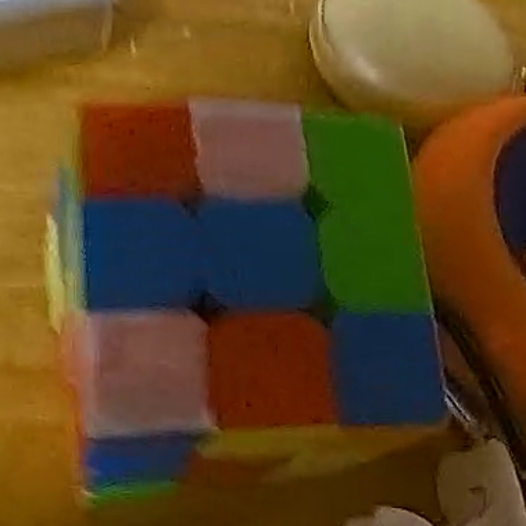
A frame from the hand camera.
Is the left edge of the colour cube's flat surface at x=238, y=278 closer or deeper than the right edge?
closer
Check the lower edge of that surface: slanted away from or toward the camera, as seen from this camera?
toward the camera
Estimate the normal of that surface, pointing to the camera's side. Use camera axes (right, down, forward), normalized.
x=0.27, y=-0.41, z=-0.87
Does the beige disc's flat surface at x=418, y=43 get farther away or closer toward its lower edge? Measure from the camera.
closer
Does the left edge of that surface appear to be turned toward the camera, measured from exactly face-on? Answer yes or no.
yes
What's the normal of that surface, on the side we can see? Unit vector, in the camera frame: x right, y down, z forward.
x=0.22, y=-0.39, z=-0.90
